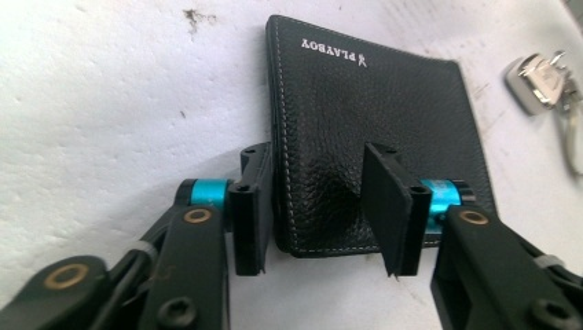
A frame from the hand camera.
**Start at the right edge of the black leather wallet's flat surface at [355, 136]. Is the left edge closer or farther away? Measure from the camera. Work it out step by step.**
Normal (right, down, forward): [0.40, -0.27, -0.88]
Result: Closer

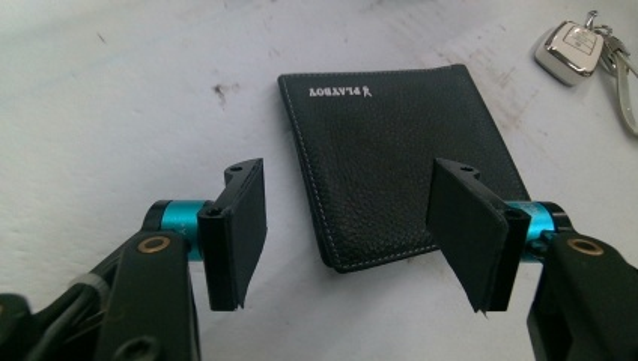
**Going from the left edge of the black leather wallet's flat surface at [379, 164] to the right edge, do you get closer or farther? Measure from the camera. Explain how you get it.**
Normal (right, down, forward): [0.24, -0.34, -0.91]
Result: Farther

